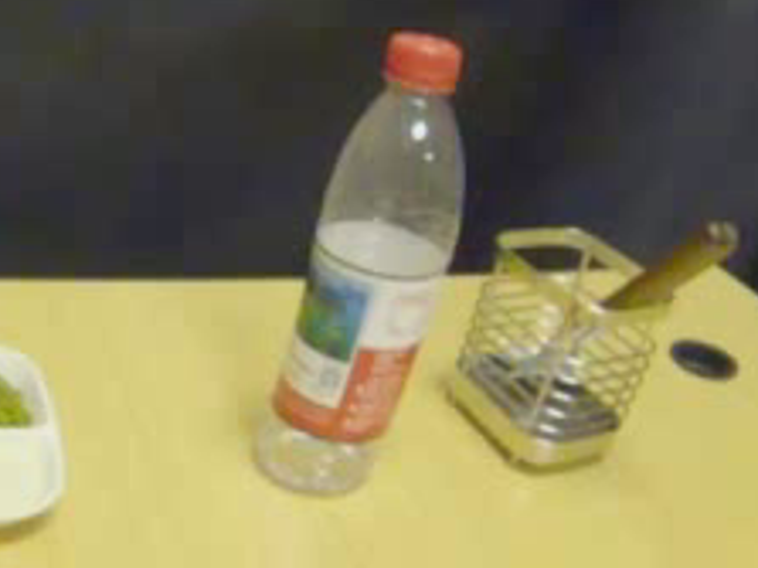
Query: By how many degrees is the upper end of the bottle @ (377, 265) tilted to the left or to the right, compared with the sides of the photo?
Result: 15 deg right.
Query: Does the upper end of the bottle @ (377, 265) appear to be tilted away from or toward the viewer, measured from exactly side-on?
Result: Toward.
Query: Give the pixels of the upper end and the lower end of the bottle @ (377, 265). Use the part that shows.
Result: (423, 33) and (301, 491)
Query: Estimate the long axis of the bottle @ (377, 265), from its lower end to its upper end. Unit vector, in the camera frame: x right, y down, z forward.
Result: [0.24, -0.93, -0.27]
